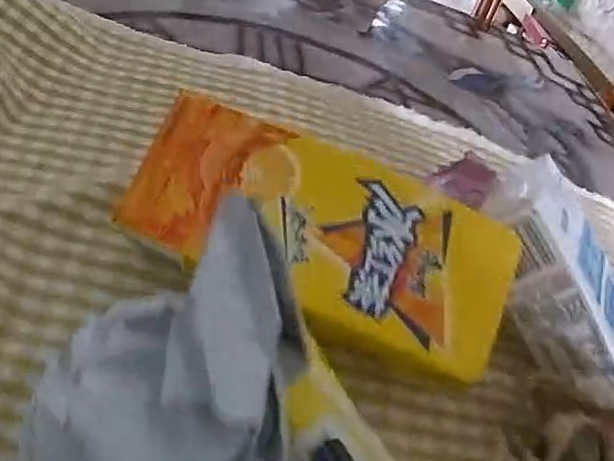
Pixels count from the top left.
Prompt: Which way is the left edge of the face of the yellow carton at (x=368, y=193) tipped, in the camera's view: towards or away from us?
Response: towards

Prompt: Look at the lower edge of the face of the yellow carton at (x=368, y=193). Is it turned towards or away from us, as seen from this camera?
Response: towards

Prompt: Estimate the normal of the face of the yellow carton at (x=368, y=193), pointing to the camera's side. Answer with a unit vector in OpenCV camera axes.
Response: x=0.11, y=-0.31, z=-0.94

